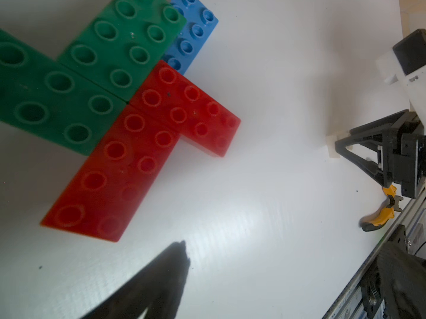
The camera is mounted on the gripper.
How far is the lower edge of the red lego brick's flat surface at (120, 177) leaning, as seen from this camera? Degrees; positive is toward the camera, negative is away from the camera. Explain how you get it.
Normal (right, down, forward): x=0.38, y=0.01, z=-0.92
Result: -4
